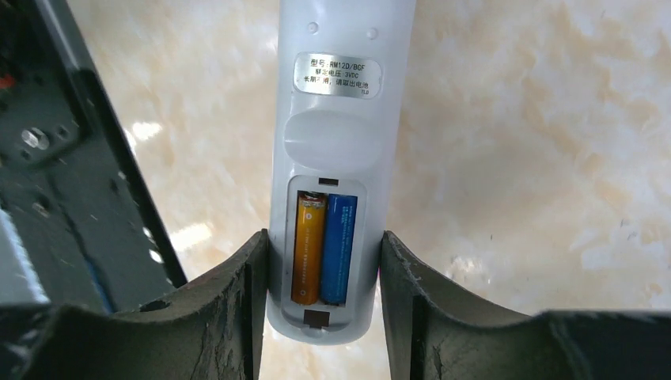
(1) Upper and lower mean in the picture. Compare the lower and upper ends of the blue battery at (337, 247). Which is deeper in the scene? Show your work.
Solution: Ends: upper (343, 194); lower (330, 303)
Axis, lower to upper (right, down, forward): x=0.11, y=-0.97, z=-0.23
Result: The lower end
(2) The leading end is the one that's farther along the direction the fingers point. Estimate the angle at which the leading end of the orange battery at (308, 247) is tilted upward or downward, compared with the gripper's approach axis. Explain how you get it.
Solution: Ends: upper (311, 192); lower (305, 304)
Axis, lower to upper (right, down, forward): x=0.07, y=-0.97, z=-0.23
Fingers: x=0.00, y=-0.76, z=0.65
Result: Upward by 54°
